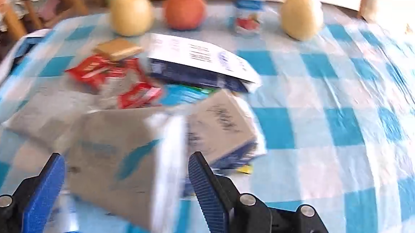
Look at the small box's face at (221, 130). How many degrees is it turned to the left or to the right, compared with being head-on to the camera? Left by 17°
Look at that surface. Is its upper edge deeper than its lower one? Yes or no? Yes
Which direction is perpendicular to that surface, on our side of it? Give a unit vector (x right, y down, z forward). [-0.31, -0.54, -0.78]
